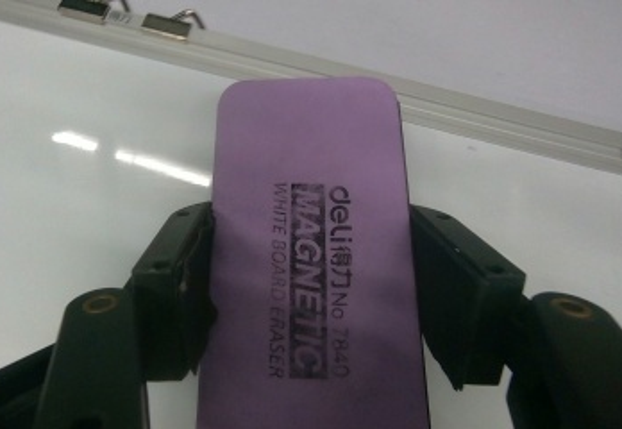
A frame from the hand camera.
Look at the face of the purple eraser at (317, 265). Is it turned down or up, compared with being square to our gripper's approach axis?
Up.
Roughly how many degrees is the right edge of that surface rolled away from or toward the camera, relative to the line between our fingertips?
4° toward.
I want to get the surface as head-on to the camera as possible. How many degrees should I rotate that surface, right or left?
Turn it 3° left.
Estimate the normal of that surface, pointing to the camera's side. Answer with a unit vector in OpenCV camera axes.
x=0.03, y=-0.24, z=-0.97
